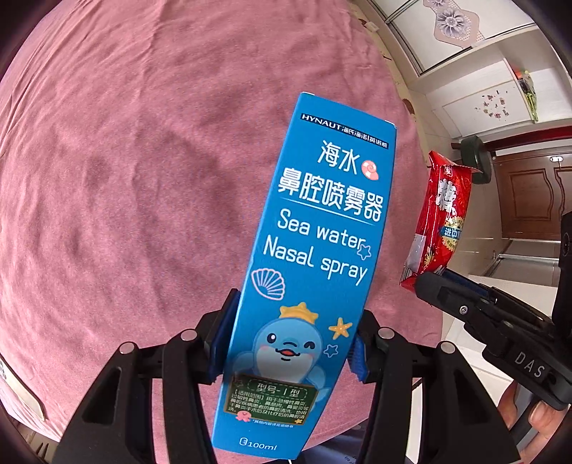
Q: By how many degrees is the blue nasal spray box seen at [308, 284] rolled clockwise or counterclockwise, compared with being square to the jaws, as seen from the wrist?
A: CW by 16°.
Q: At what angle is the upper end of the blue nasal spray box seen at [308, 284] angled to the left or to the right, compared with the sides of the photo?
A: Right by 17°.
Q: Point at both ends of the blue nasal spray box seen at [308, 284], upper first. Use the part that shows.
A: [353, 101] and [247, 458]
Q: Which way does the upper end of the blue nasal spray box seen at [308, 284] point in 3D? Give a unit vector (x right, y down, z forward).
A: x=0.27, y=-0.96, z=0.08
